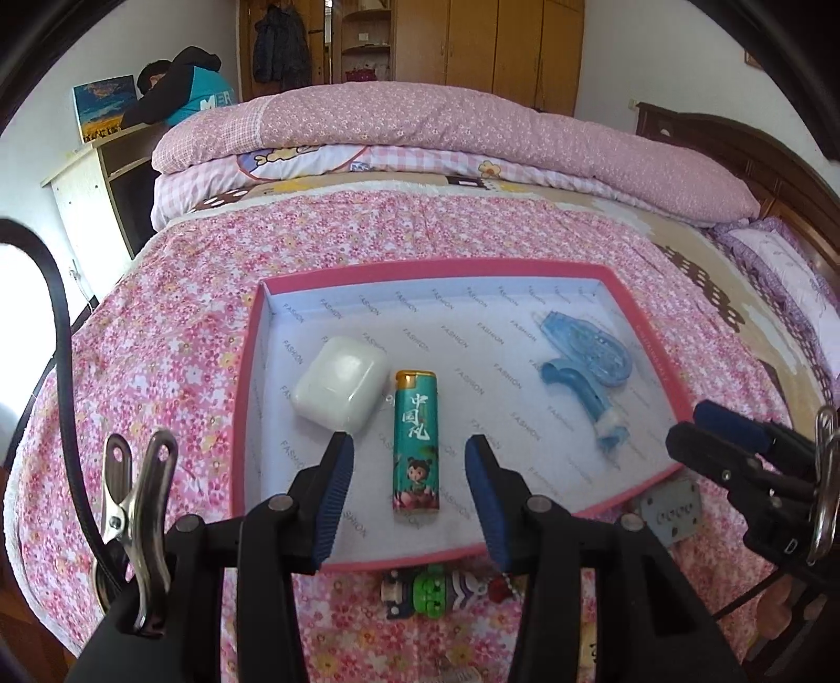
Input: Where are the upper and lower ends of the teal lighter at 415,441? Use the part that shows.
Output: 417,369 and 412,512
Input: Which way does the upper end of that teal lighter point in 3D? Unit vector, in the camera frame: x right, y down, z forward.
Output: (0.02, -0.81, 0.59)
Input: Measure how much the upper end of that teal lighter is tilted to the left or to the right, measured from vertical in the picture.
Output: right by 2°
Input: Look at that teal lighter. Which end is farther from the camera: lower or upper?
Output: upper
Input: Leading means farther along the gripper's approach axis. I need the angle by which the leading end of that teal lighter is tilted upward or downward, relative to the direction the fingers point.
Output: up by 42°
